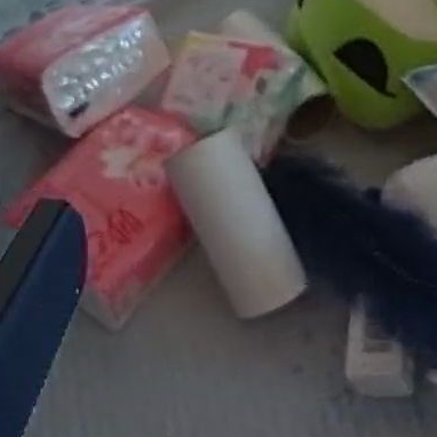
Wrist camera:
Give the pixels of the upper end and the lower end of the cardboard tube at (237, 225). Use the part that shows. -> (201, 139) and (275, 310)
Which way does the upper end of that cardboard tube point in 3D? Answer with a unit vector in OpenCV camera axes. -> x=-0.39, y=-0.92, z=-0.10
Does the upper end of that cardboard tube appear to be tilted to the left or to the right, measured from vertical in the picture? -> left
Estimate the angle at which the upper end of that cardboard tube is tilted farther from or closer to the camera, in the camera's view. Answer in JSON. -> {"direction": "closer", "degrees": 7}
